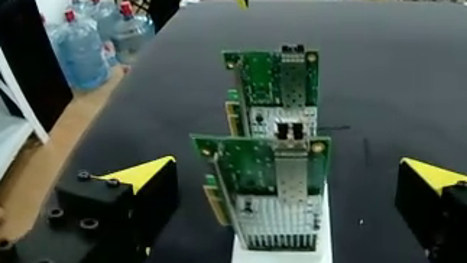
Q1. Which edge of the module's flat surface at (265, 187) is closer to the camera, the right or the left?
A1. the right edge

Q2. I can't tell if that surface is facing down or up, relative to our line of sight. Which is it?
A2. down

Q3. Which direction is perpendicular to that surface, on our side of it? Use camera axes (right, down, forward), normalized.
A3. [-0.18, 0.70, -0.70]

